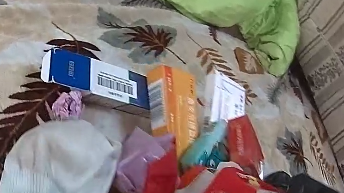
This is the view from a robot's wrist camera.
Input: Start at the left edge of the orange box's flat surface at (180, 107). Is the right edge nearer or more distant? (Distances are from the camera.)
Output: More distant
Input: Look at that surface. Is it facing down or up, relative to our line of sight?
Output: Up
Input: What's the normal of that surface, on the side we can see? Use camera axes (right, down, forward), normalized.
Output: (0.71, -0.30, -0.64)
